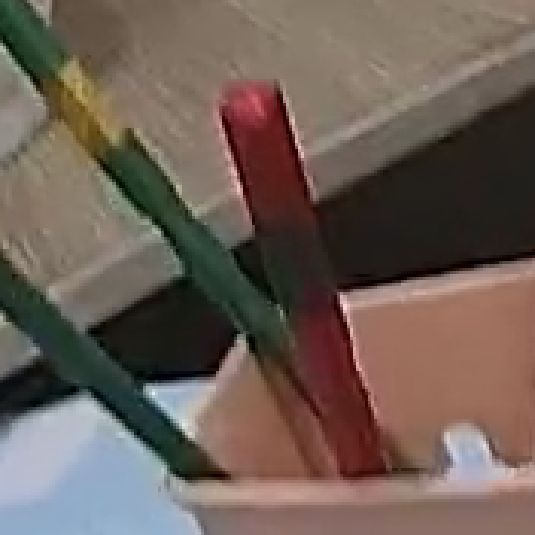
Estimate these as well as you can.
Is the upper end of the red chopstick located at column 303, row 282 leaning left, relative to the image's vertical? Yes.
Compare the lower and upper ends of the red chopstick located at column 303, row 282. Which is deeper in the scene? The lower end.
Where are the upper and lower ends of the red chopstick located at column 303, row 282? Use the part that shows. column 245, row 81 and column 367, row 481
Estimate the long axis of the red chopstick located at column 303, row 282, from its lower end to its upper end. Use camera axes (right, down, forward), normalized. x=-0.22, y=-0.64, z=-0.74
